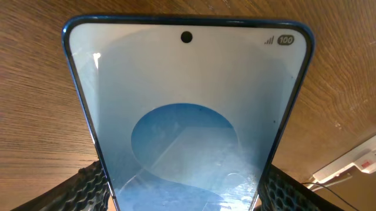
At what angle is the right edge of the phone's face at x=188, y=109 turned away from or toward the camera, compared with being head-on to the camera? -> 1 deg toward.
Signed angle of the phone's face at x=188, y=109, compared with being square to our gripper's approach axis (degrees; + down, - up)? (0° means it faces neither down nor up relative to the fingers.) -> 4
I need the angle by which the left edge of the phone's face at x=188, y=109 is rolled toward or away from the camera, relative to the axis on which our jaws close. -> 1 deg away.
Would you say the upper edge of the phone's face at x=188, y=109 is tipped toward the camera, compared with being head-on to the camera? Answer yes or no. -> Yes.
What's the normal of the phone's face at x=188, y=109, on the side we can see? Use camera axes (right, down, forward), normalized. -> x=-0.02, y=0.50, z=-0.86
